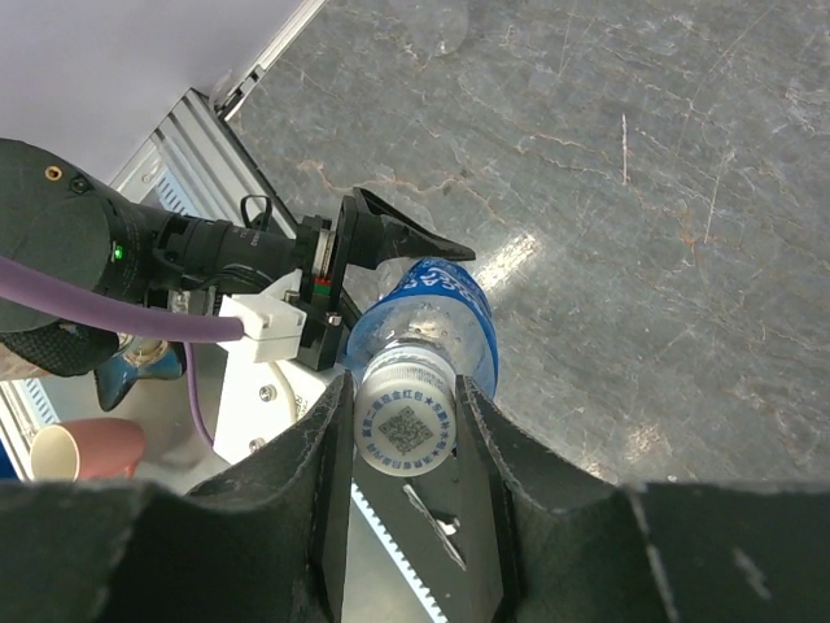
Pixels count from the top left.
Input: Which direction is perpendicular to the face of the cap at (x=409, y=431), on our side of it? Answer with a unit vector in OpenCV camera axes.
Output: [0.01, 0.43, -0.90]
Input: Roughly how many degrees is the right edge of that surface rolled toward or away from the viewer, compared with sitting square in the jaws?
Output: 0 degrees
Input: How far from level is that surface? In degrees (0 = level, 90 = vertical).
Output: 34 degrees
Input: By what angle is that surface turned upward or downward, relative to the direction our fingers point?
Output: upward by 24 degrees
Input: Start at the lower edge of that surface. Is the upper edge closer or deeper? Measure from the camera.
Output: closer
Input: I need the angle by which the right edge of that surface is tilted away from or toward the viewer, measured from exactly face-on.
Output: 0 degrees
